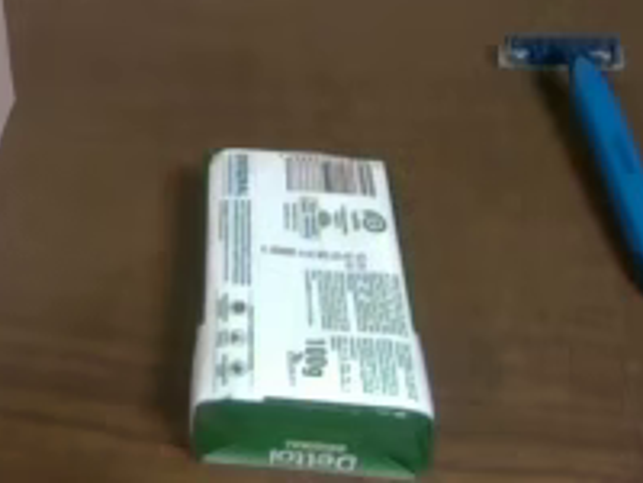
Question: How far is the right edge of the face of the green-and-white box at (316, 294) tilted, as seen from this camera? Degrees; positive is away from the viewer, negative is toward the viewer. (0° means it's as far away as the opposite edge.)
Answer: 7

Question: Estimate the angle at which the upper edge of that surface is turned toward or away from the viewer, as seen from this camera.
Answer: 41 degrees away from the viewer

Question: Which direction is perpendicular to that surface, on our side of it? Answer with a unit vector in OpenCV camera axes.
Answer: (0.09, -0.69, -0.72)

